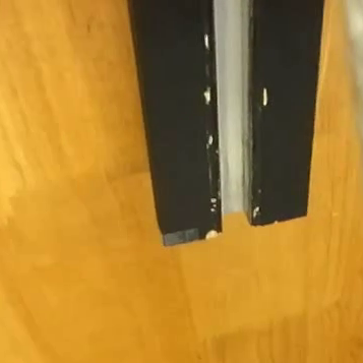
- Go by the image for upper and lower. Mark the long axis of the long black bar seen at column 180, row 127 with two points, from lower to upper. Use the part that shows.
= column 187, row 243 and column 173, row 0
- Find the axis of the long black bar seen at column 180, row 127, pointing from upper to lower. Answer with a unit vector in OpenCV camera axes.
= (0.03, 0.77, 0.64)
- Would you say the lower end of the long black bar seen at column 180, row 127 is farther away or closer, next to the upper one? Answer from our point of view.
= farther away
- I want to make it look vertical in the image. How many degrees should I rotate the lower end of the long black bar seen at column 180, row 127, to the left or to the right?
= turn it to the left by 3°
